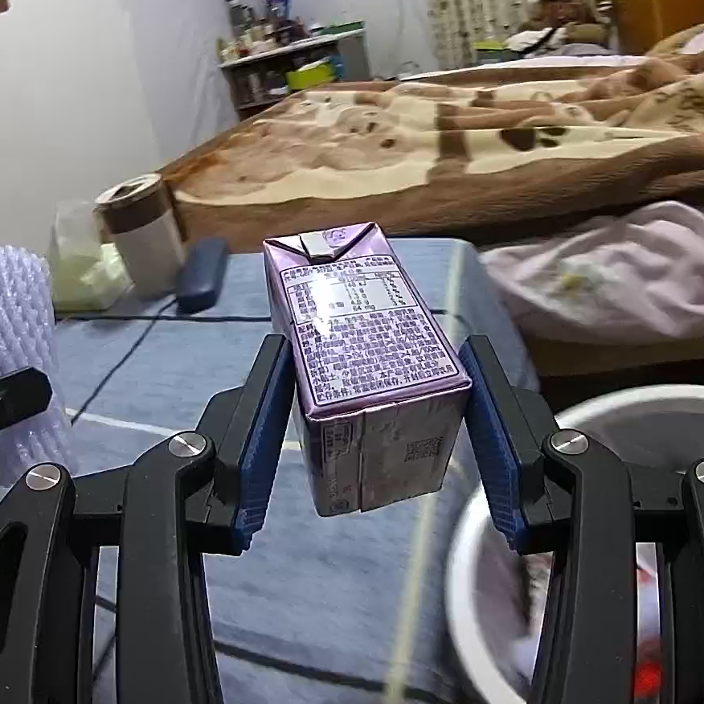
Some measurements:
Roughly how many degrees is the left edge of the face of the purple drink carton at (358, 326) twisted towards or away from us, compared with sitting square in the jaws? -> towards by 1°
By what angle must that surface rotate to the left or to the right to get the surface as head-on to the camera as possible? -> 0°
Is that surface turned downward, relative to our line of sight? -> nope
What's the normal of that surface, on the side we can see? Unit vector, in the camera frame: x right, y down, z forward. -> (0.00, -0.67, -0.74)
